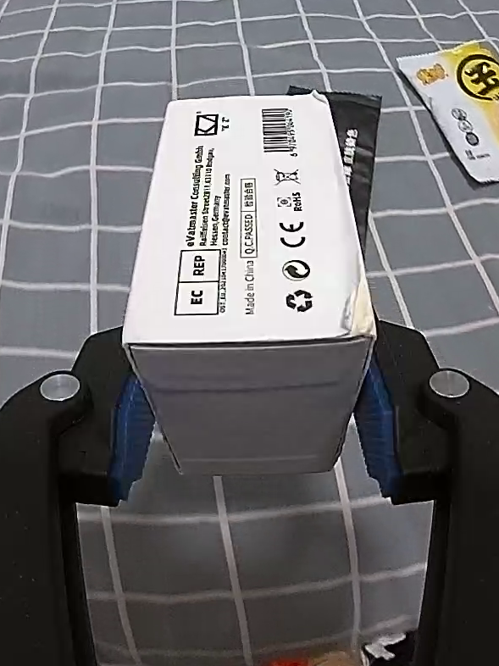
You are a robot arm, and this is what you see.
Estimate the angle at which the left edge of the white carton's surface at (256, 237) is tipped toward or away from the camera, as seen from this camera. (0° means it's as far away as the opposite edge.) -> away by 3°
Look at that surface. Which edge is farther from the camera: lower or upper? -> upper
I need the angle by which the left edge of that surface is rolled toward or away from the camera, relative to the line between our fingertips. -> away by 3°
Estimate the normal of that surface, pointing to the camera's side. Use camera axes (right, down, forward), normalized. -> x=-0.05, y=-0.49, z=-0.87
